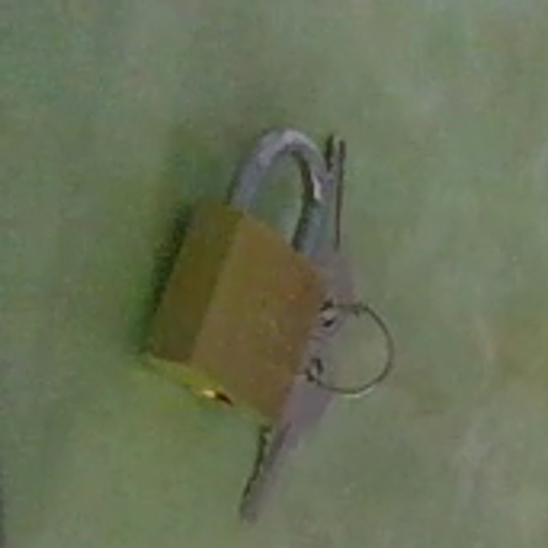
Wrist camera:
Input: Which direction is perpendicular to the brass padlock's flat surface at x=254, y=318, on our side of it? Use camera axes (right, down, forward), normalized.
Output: x=0.80, y=0.20, z=-0.56
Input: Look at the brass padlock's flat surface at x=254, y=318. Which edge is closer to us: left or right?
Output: the left edge
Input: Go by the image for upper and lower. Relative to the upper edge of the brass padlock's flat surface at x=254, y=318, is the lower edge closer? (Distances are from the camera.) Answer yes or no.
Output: no
